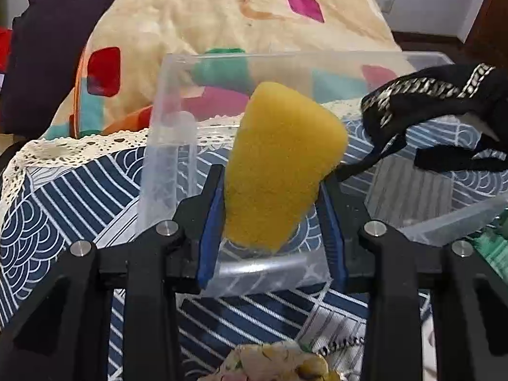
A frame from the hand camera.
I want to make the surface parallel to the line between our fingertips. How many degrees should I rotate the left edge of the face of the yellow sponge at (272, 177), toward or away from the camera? turn it 4 degrees toward the camera
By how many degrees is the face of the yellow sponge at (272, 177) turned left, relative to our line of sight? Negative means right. 4
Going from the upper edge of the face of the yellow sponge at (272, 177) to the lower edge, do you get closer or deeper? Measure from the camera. deeper
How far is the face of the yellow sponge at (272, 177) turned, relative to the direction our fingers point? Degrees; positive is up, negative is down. -1
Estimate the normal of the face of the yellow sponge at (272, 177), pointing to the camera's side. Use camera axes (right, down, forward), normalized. (-0.11, 0.57, -0.82)
